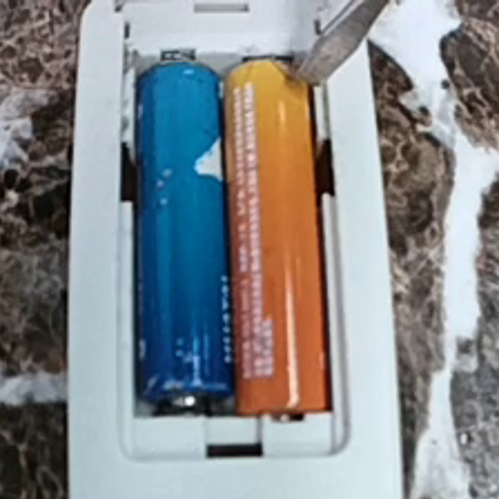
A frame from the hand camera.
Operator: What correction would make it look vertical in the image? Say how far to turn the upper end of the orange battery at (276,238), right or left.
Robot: Turn it right by 3°
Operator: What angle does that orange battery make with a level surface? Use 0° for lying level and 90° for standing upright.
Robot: 0°
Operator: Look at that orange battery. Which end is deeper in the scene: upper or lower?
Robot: The upper end
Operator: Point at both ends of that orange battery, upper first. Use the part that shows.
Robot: (264,60) and (285,415)
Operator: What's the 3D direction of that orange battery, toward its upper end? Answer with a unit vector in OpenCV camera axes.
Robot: [-0.04, -0.93, 0.37]
